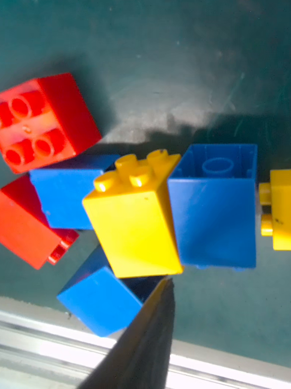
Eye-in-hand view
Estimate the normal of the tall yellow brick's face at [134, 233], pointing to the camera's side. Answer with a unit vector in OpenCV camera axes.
x=-0.36, y=0.52, z=-0.77
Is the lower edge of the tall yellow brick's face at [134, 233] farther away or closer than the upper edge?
Farther away
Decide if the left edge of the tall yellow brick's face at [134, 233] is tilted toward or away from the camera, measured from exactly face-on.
Away
